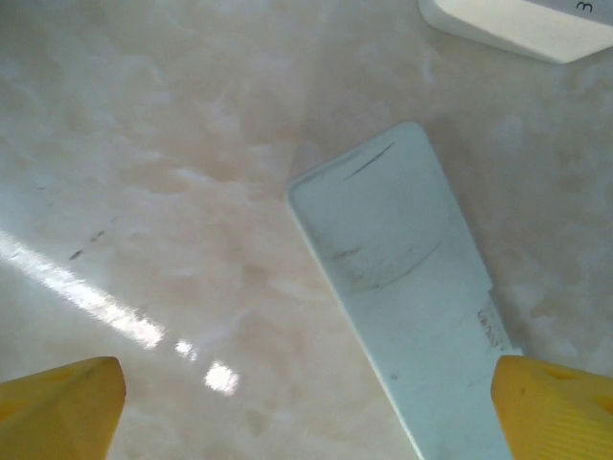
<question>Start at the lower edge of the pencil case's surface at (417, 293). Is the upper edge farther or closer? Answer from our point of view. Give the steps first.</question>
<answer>Normal (right, down, forward): [0.07, 0.14, -0.99]
Result: Closer.</answer>
